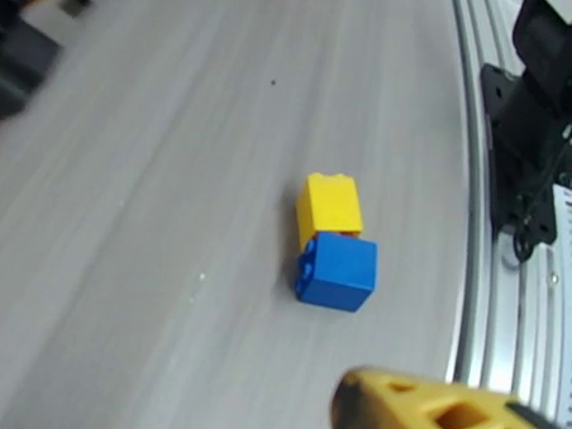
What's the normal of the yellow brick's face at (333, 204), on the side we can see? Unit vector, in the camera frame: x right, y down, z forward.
(0.23, -0.55, -0.81)
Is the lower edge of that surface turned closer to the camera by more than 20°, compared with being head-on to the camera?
yes
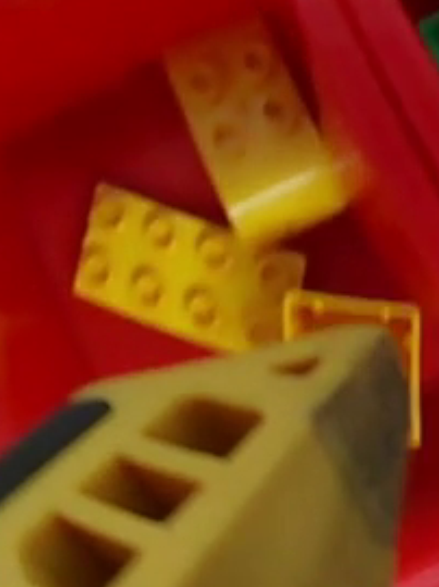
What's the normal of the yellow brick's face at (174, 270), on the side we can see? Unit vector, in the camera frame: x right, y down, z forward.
(-0.19, 0.00, -0.98)
